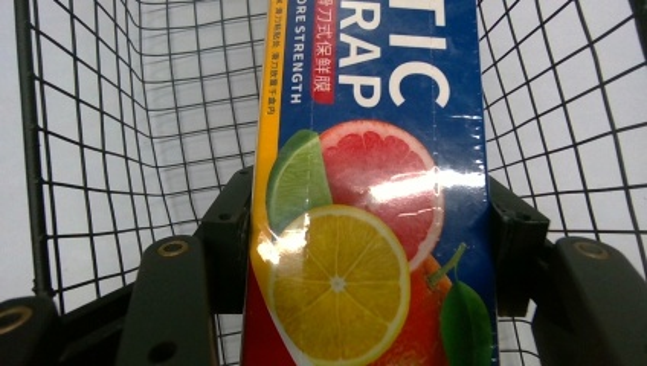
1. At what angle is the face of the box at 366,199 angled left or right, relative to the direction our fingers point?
0 degrees.
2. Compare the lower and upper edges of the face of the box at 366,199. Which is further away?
The upper edge.
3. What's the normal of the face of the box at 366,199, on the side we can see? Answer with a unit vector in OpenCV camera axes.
[0.00, -0.21, -0.98]
